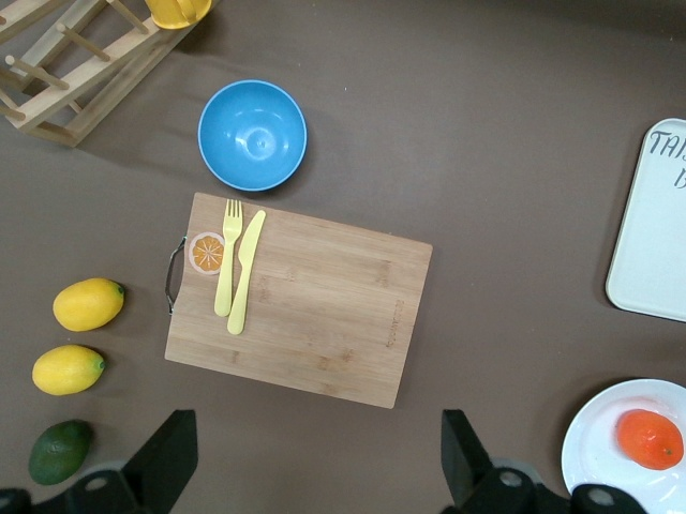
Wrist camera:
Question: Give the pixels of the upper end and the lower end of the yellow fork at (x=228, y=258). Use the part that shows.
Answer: (x=234, y=200) and (x=221, y=316)

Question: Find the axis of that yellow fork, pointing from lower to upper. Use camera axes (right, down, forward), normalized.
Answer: [0.14, -0.99, -0.08]

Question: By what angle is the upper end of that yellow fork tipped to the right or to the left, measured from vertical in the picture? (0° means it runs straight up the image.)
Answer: 7 degrees to the right

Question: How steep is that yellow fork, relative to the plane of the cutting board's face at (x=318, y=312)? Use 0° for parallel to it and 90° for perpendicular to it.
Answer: 0 degrees

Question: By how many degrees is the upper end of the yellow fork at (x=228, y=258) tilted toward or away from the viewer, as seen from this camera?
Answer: 7 degrees toward the viewer

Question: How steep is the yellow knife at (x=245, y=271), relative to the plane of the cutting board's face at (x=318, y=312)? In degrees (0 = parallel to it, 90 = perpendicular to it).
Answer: 0 degrees

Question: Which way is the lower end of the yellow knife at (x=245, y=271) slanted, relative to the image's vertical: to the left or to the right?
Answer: to the left

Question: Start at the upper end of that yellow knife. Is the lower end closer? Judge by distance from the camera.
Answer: no

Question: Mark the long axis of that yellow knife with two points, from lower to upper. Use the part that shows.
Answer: (x=234, y=334) and (x=255, y=208)

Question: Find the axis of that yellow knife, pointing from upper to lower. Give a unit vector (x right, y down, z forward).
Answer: [-0.18, 0.98, 0.08]

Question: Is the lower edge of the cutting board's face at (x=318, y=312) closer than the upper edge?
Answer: no

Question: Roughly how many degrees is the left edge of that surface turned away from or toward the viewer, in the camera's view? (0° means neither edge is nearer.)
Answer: 4 degrees away from the viewer

